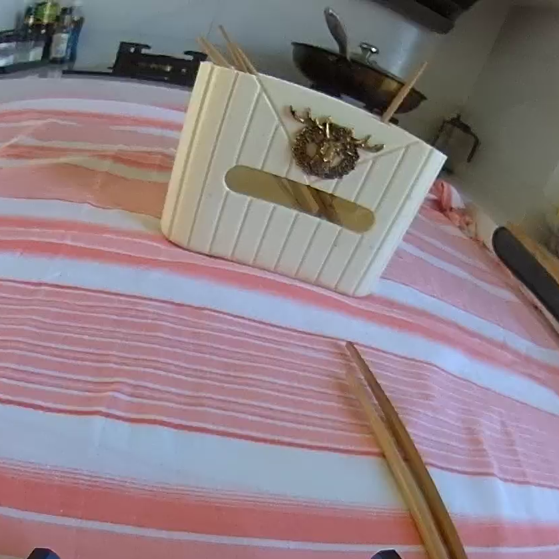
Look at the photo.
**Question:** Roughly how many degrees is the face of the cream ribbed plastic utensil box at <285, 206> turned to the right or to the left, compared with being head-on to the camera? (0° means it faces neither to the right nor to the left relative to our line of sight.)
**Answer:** Right by 4 degrees.

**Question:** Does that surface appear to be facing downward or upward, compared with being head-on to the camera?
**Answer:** Down.

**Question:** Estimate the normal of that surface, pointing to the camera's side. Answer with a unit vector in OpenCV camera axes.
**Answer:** (0.04, 0.51, -0.86)

